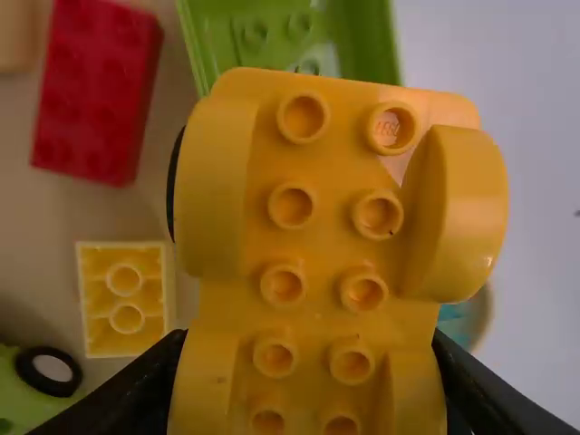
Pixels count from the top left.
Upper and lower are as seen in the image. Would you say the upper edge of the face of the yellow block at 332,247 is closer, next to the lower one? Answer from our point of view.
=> yes
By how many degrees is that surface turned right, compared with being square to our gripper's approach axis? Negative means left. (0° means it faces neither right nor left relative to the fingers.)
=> 1
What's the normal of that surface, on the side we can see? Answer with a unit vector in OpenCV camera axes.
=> x=-0.01, y=0.19, z=-0.98
